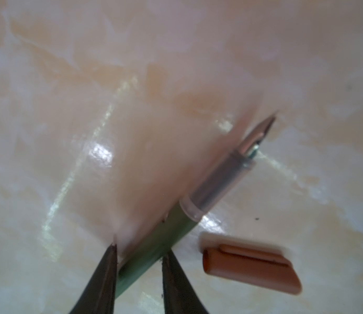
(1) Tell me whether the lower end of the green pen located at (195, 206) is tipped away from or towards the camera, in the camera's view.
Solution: Away from the camera
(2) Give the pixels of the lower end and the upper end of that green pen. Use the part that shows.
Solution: (112, 290) and (280, 117)
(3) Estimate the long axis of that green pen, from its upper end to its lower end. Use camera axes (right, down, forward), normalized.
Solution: x=-0.64, y=0.74, z=0.21
